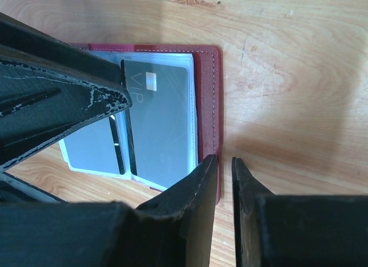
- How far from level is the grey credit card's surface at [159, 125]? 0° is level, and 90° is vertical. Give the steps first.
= Normal (right, down, forward): (-0.53, 0.30, -0.80)
Up: (-0.56, 0.33, -0.76)
Result: 3°
